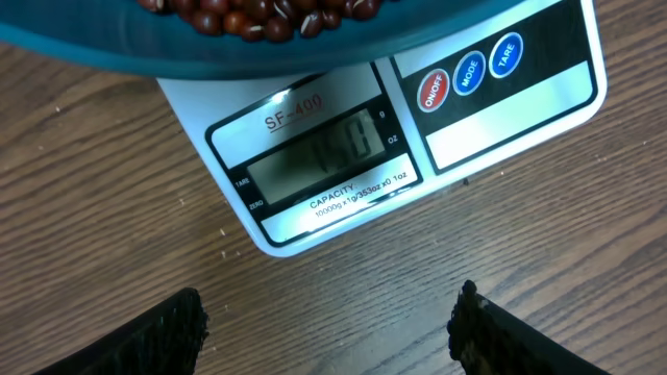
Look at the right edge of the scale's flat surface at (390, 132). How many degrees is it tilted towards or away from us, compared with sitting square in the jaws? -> Away by 3°
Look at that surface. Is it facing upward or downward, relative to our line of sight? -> Down
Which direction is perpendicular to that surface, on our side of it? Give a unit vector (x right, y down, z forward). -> x=0.05, y=0.31, z=-0.95
